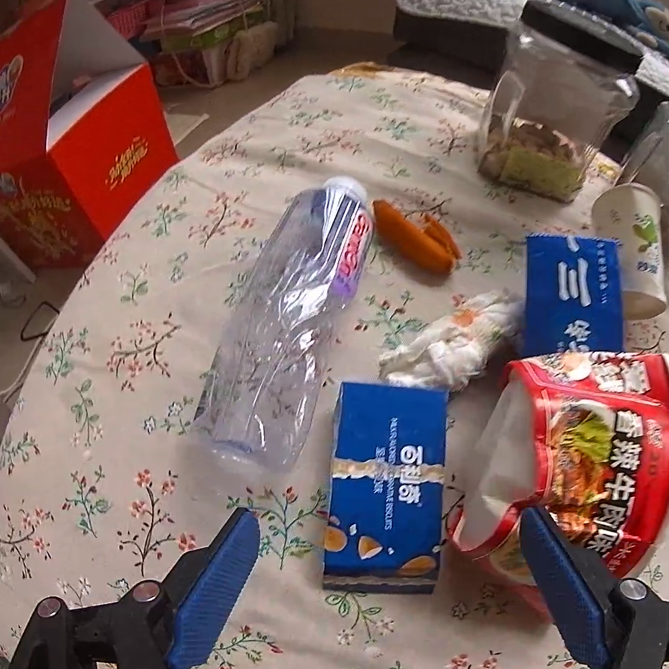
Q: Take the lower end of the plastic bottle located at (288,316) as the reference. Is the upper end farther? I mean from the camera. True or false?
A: True
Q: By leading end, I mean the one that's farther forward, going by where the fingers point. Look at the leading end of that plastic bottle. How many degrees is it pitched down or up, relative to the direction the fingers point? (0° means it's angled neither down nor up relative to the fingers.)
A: 60° up
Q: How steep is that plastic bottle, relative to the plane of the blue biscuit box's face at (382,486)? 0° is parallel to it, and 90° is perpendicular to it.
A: 2°
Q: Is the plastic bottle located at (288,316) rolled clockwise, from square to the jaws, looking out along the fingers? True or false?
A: True
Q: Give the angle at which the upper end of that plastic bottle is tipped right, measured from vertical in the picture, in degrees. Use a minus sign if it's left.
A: 20
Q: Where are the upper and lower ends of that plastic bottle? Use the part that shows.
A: (346,176) and (243,461)
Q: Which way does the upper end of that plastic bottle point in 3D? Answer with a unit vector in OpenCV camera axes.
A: [0.26, -0.88, 0.40]
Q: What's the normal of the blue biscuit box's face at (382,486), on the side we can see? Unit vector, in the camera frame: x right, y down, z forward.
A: [-0.05, -0.45, -0.89]
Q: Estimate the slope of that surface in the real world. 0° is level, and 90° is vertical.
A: 1°
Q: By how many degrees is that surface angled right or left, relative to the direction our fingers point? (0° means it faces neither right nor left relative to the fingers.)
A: 5° right
